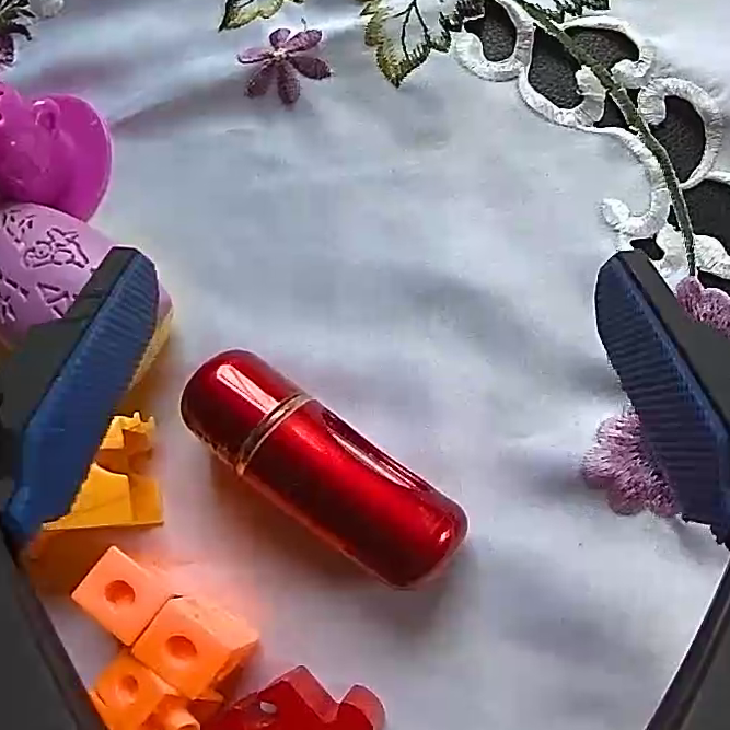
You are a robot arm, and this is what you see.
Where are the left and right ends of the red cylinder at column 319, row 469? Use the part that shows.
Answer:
column 201, row 367 and column 444, row 561
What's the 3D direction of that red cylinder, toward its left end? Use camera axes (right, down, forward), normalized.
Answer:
(-0.77, -0.61, 0.19)
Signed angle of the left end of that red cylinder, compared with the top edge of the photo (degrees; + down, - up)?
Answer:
-39
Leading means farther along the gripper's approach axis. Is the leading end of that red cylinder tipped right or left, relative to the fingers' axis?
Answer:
Left
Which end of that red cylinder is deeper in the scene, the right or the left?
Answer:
Left
